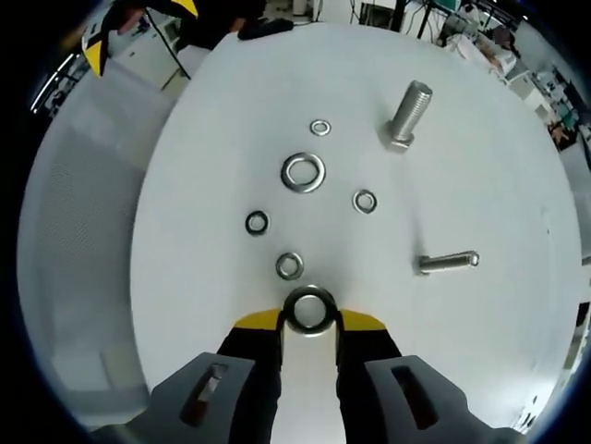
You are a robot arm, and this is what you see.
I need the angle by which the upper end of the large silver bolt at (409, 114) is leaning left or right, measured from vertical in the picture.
right by 24°

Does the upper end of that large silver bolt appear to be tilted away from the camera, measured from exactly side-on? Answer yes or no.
no

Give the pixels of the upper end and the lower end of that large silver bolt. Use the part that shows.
(422, 83) and (395, 145)

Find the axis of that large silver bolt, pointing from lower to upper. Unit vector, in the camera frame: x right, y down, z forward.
[-0.10, -0.31, -0.94]

